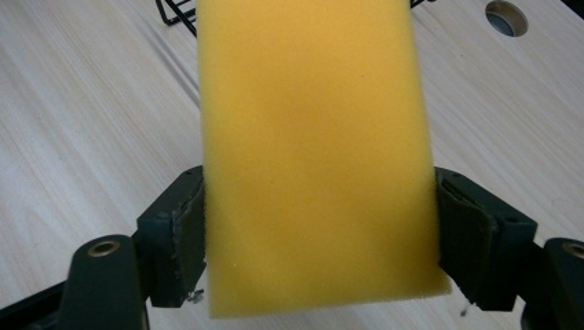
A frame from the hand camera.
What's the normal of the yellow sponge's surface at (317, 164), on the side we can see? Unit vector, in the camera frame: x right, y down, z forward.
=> [0.01, -0.09, -1.00]
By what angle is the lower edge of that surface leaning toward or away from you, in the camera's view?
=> Toward me by 5°
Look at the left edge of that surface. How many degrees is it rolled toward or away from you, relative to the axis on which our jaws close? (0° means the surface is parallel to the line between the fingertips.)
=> 0°
